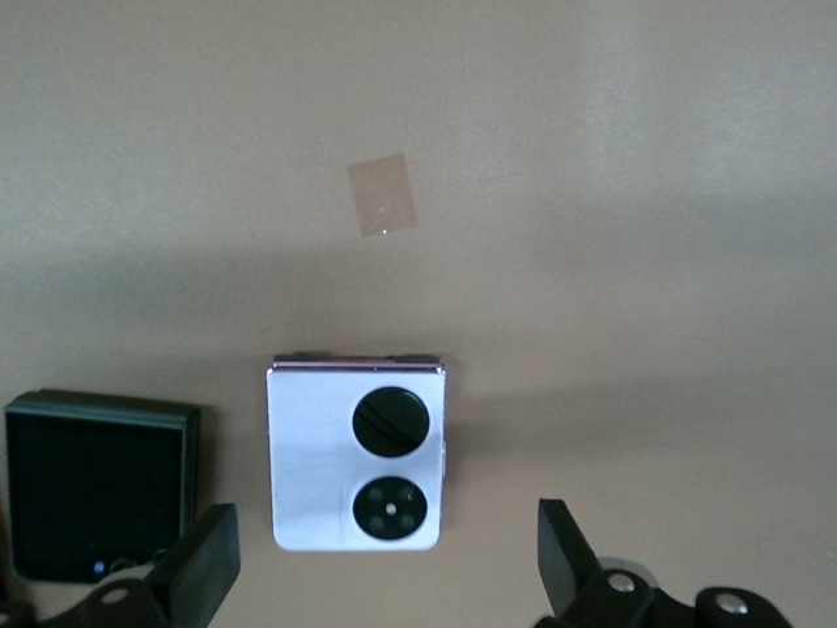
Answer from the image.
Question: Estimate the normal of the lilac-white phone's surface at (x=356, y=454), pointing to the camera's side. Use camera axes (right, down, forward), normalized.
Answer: (0.01, 0.18, -0.98)

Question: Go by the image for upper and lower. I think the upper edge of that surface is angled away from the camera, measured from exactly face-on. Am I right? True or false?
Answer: False.

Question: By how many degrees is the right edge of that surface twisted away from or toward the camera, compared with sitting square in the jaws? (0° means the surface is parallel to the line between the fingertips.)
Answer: 1 degree away from the camera.

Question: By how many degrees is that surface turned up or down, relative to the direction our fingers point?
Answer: 6 degrees down.

